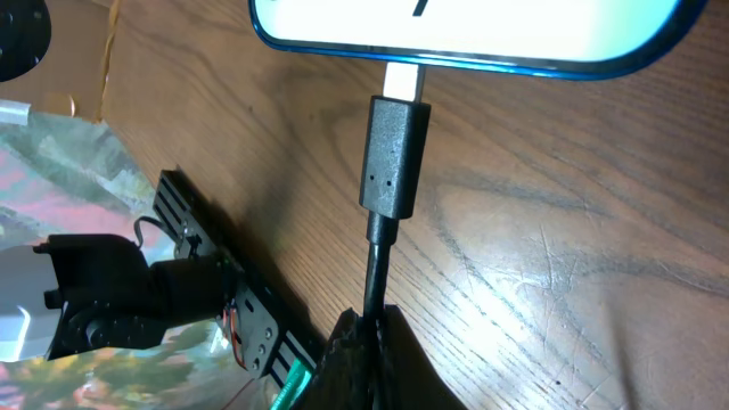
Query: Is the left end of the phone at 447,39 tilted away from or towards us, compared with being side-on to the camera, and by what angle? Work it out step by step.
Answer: Ends: left 251,29; right 684,52
Axis, right to left (right, down, forward): [-0.83, -0.27, 0.49]
Result: away from us by 29 deg
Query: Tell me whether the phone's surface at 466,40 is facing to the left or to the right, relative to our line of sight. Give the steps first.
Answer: Normal (right, down, forward): [-0.54, 0.16, -0.82]
Result: to the left
